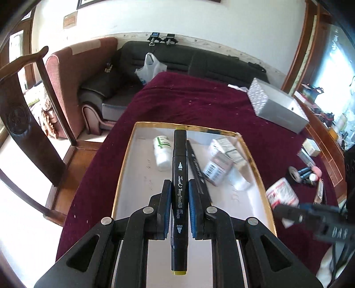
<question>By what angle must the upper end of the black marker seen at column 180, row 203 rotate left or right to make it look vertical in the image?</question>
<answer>0 deg</answer>
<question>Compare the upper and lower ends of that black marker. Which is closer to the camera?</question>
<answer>lower</answer>
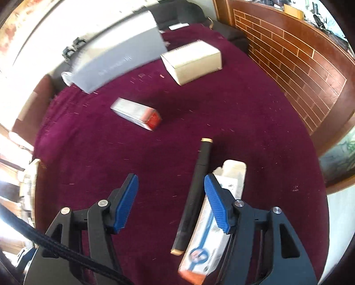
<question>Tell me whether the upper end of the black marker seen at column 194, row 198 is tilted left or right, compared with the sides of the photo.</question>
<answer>right</answer>
